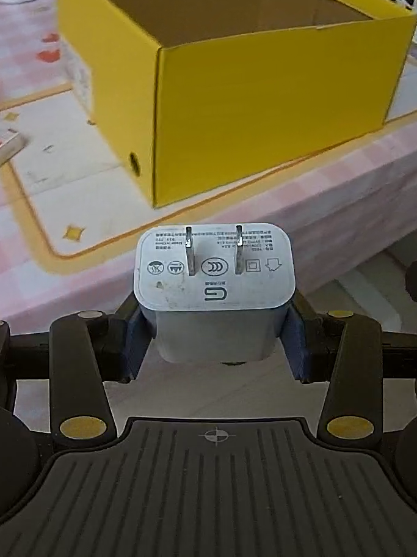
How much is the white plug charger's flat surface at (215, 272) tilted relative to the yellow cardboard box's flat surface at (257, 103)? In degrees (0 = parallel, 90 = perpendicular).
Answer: 80 degrees
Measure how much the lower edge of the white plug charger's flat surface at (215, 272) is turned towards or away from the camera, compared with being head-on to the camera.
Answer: towards the camera by 22 degrees
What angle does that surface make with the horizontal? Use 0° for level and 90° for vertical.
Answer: 16 degrees
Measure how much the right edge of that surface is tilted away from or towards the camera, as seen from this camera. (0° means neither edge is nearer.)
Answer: away from the camera by 1 degree
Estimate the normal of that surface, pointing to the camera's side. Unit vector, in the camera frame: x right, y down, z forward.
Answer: (0.00, -0.36, -0.93)
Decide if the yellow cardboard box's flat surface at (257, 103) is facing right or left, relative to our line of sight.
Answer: right
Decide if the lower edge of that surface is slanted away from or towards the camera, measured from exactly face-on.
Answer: away from the camera
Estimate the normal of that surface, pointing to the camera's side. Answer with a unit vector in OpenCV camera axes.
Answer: (0.52, 0.72, -0.46)
